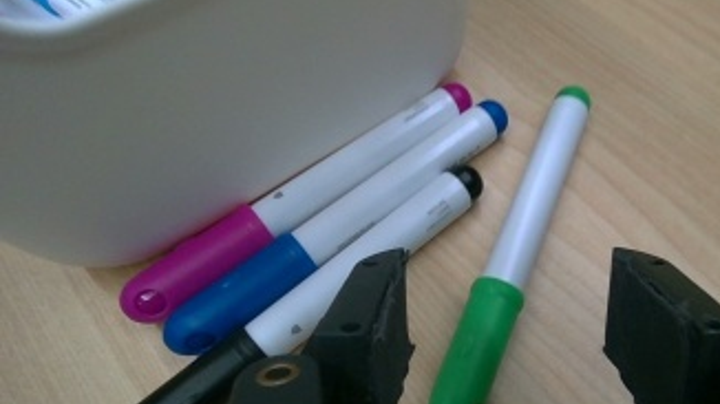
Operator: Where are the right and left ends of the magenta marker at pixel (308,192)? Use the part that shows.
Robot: (467,90) and (124,312)
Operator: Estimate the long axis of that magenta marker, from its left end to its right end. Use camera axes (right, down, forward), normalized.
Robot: [0.81, -0.56, 0.19]
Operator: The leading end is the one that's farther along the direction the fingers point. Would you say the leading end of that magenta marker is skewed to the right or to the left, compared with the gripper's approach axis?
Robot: Right.
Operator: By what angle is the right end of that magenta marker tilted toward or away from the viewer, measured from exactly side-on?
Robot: Away by 8°.
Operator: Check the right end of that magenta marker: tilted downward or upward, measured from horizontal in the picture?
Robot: Up.
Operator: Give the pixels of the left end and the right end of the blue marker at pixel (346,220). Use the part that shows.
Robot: (170,347) and (503,109)
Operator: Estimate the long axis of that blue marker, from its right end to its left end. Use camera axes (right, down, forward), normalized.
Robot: [-0.79, 0.58, -0.20]
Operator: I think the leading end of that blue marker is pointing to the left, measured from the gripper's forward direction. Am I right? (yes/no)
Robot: No.
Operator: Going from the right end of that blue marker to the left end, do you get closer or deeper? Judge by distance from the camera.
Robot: Closer.
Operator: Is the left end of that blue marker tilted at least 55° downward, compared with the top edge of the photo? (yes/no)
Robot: No.
